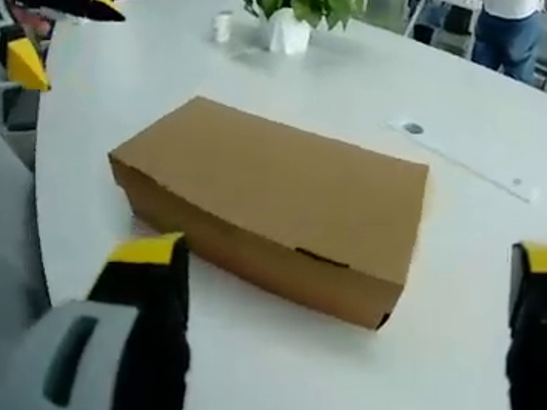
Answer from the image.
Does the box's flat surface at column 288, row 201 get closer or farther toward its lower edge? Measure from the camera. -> Closer.
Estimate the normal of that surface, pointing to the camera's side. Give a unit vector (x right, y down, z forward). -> [0.00, -0.70, -0.71]
